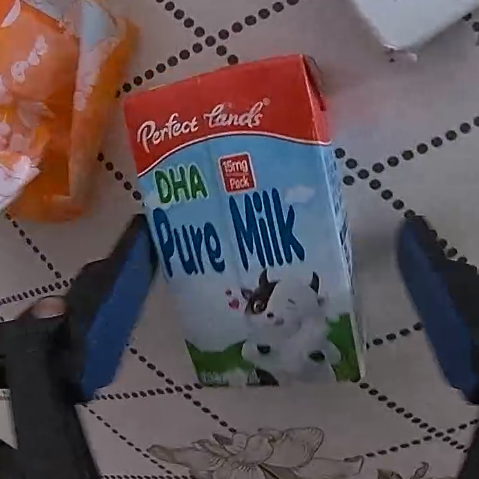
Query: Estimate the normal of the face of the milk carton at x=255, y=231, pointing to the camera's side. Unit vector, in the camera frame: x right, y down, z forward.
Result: (-0.27, 0.33, -0.90)
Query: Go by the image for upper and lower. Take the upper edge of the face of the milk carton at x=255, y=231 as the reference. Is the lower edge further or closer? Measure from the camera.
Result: further
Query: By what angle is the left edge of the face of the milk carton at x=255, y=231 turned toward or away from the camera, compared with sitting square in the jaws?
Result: 11° away from the camera
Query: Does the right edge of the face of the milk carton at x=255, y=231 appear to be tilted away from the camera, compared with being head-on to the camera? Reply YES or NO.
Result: NO
